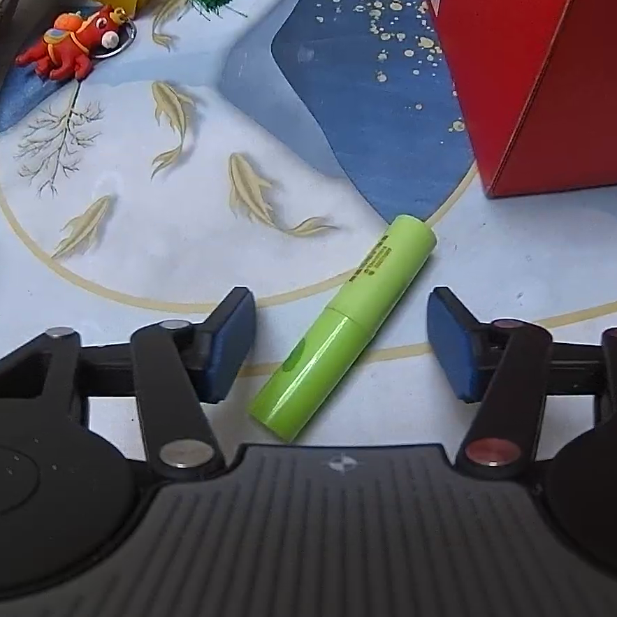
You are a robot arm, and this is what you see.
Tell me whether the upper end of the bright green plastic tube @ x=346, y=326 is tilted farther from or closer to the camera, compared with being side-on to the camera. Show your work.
Ends: upper x=422, y=221; lower x=267, y=428
Axis, lower to upper (right, down, forward): [0.60, -0.78, 0.18]
Result: Farther.
